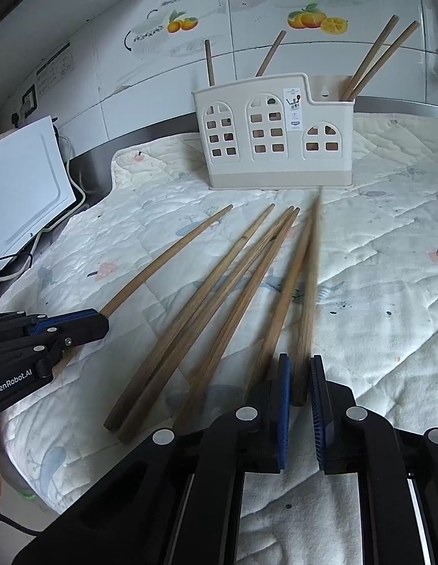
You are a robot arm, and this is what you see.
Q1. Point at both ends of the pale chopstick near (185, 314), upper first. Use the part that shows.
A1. (274, 204) and (109, 430)

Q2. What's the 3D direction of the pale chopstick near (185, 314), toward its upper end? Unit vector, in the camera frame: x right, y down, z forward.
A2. x=0.49, y=-0.64, z=0.59

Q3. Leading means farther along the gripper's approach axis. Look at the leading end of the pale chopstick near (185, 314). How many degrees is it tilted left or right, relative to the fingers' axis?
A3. 21 degrees right

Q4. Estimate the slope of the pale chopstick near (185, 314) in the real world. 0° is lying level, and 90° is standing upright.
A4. 0 degrees

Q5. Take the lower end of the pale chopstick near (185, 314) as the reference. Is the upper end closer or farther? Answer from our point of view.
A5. farther

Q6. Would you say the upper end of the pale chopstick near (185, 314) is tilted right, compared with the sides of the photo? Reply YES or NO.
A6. YES

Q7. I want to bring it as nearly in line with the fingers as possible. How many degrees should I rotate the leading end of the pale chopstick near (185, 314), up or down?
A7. turn it 30 degrees down

